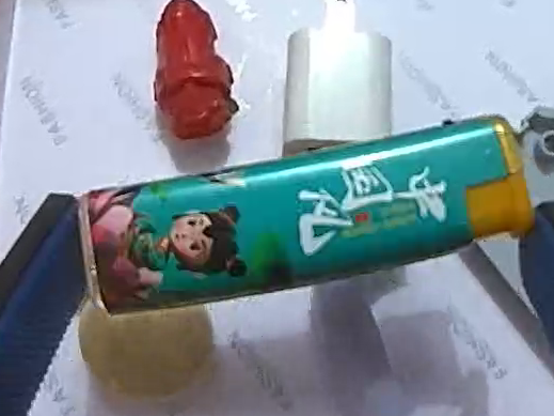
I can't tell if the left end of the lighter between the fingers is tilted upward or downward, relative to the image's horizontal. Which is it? Downward
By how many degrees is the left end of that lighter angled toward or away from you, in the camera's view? 3 deg toward me
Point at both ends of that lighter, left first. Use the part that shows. column 82, row 261 and column 525, row 167
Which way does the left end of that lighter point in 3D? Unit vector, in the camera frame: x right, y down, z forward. (-0.98, 0.20, -0.01)
